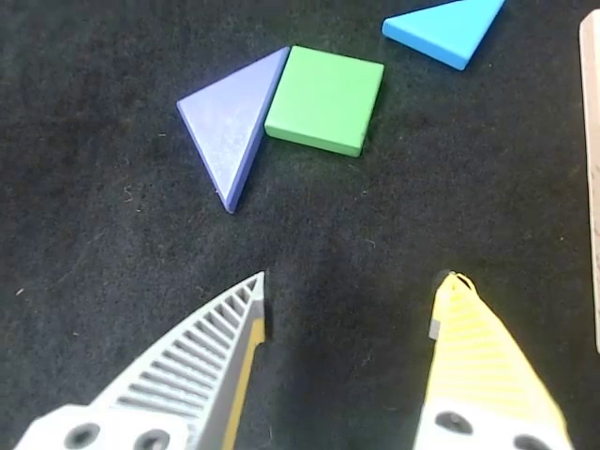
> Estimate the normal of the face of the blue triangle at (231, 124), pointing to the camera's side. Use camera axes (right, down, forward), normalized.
(-0.07, -0.18, -0.98)
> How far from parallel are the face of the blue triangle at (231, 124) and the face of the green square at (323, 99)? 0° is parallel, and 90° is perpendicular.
1 degree
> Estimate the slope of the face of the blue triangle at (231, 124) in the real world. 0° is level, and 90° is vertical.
2 degrees
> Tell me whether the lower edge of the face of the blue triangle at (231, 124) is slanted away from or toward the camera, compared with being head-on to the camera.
toward
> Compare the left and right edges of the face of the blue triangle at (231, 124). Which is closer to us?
right
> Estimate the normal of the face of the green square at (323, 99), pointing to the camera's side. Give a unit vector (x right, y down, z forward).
(-0.05, -0.17, -0.98)
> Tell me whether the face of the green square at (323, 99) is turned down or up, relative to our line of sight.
up
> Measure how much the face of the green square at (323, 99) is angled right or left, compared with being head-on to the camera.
0 degrees
